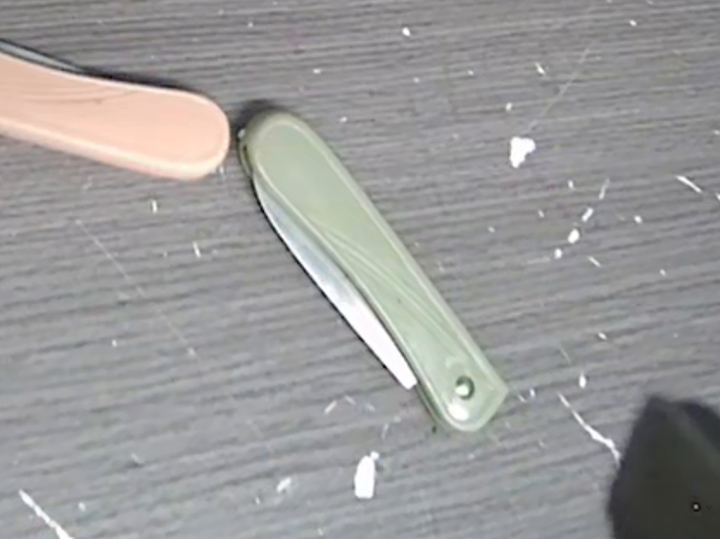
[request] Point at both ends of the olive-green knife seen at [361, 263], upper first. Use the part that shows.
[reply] [251, 119] and [484, 425]
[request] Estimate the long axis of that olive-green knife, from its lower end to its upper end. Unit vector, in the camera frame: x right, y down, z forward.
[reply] x=-0.60, y=-0.73, z=-0.33
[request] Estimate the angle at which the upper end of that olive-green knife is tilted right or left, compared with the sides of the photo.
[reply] 37° left.
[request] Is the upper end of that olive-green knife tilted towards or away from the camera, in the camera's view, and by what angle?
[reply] 20° towards.
